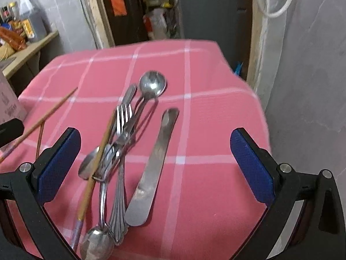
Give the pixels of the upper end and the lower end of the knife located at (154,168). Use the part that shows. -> (173,107) and (132,226)
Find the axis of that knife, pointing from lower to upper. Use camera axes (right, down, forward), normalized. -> [0.19, -0.73, 0.65]
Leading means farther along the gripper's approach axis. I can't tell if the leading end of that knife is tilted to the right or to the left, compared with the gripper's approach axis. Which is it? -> right
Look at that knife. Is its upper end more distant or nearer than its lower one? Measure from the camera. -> more distant
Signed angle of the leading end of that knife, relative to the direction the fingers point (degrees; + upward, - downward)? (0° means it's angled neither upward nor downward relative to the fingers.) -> 18
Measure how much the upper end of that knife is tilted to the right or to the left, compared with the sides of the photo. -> right by 19 degrees
